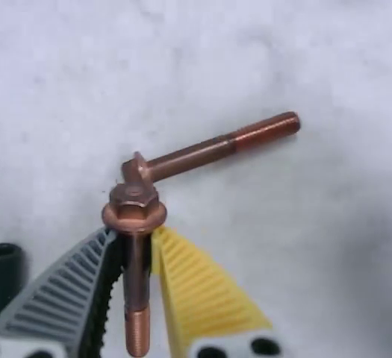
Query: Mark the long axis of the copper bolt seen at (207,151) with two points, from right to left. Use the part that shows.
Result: (299,120) and (125,180)
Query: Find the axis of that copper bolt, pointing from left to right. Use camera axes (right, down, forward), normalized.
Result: x=0.95, y=-0.32, z=-0.01
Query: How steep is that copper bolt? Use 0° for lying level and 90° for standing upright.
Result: 3°
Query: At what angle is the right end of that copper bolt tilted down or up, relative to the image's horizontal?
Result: up by 19°
